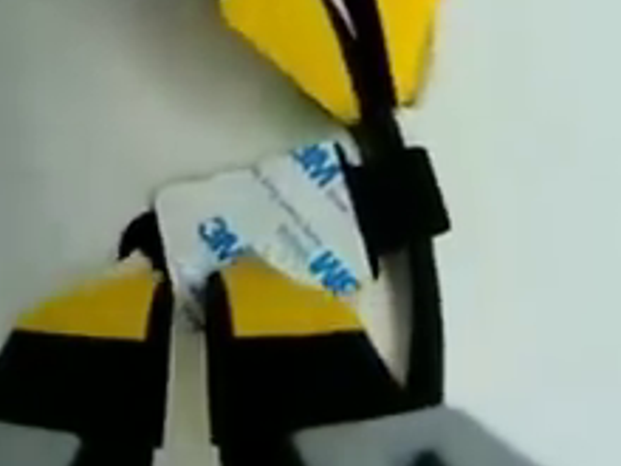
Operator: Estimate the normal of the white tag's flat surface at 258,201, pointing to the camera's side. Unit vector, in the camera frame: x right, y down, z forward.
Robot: (-0.04, -0.05, -1.00)
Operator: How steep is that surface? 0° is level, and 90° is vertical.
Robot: 15 degrees
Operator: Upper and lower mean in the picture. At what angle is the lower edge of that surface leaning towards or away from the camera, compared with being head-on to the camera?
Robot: 6 degrees towards the camera
